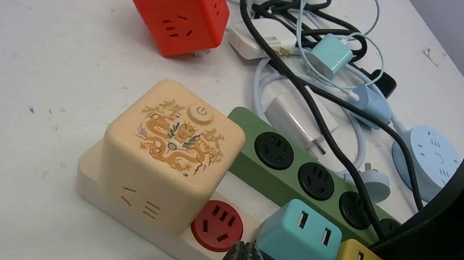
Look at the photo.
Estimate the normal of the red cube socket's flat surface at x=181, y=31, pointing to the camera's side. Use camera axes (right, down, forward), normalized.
[-0.13, 0.71, -0.69]
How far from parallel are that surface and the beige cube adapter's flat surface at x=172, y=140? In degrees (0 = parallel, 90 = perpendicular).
84°
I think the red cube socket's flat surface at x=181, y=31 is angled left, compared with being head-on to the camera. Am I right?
Yes
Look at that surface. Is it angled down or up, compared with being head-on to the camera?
Down
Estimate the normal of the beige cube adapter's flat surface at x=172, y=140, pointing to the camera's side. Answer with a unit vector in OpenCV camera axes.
[0.36, -0.54, -0.76]
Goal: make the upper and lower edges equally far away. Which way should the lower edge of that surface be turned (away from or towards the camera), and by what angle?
Turn it away from the camera by 32°
